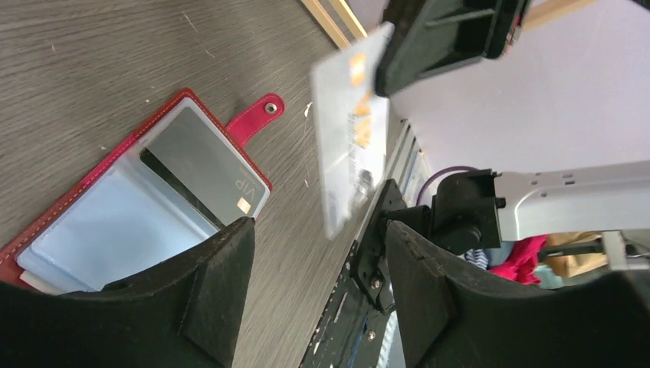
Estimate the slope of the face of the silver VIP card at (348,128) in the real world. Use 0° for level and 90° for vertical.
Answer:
34 deg.
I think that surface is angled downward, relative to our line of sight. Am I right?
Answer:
Yes.
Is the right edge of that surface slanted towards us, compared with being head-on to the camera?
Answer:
No.
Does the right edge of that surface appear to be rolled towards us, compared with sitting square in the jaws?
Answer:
No.
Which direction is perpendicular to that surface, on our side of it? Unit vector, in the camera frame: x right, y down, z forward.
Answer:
x=0.79, y=0.35, z=-0.50
